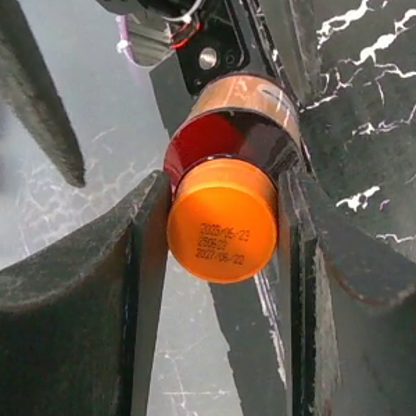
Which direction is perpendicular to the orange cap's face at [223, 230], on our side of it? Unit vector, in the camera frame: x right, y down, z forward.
(-0.13, 0.44, -0.89)

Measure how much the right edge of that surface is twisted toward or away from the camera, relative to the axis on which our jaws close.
Toward by 4 deg.

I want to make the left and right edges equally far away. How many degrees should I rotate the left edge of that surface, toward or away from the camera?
Turn it toward the camera by 7 deg.

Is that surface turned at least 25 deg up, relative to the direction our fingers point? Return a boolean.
True

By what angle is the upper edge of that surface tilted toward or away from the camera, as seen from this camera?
Toward by 29 deg.

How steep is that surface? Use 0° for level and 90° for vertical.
42 deg.

